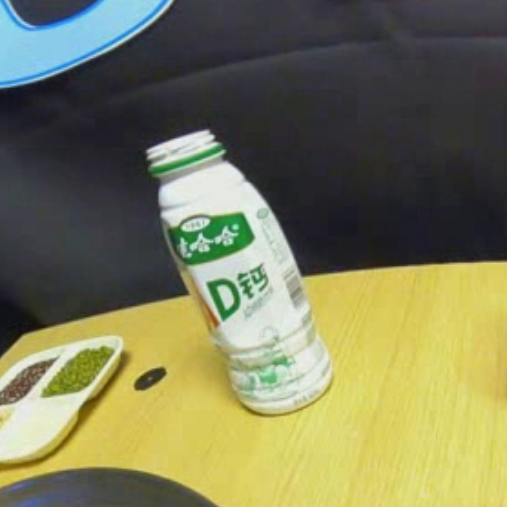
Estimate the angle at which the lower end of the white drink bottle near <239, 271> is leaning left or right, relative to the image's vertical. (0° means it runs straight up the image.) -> 24 degrees right
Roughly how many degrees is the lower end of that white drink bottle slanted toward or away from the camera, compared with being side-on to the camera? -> 15 degrees away from the camera
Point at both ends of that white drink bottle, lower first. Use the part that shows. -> <299, 410> and <177, 138>
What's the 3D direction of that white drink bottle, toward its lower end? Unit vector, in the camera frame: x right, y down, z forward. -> x=0.33, y=0.92, z=0.22
